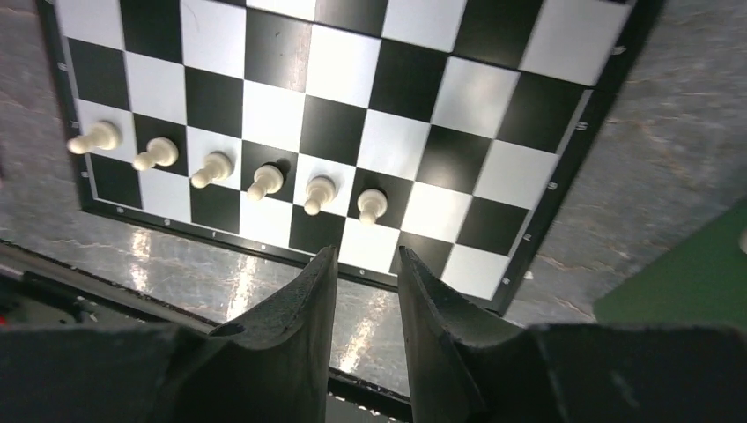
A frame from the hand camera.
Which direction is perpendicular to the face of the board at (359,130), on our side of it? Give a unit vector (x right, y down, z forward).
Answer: [-0.14, 0.48, -0.87]
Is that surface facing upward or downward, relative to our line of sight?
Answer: downward
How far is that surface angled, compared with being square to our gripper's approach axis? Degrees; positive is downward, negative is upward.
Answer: -22
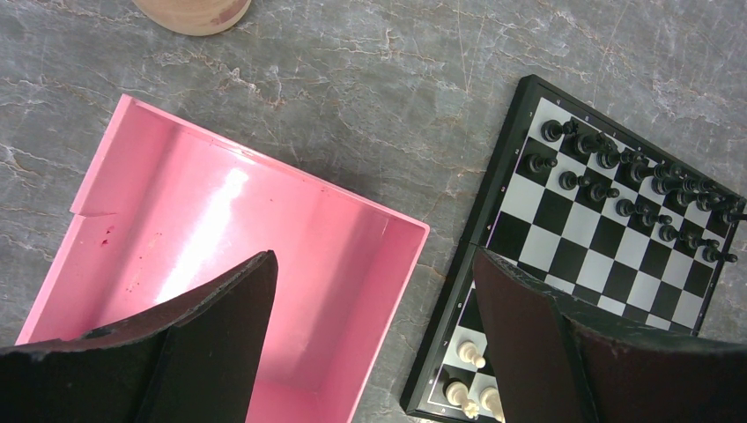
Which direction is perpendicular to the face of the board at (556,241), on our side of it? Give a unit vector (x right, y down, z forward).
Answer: [0.26, 0.09, -0.96]
